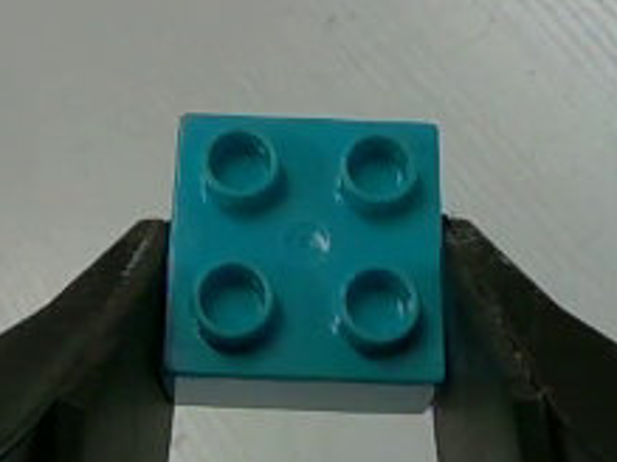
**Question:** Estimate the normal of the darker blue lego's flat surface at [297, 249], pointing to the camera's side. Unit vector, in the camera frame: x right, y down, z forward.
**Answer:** [0.05, -0.34, -0.94]

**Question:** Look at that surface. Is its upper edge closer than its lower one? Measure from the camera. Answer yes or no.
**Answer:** No.

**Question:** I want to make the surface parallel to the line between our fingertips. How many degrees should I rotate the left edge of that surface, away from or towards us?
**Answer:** Turn it 4 deg away from us.

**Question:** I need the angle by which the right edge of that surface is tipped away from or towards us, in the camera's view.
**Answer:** 3 deg away.

